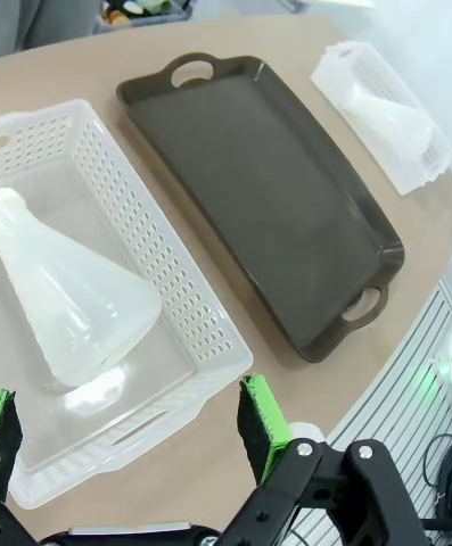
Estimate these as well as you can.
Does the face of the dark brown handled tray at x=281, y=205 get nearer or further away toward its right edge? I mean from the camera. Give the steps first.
Normal (right, down, forward): [0.47, -0.34, -0.81]
Result: Further away
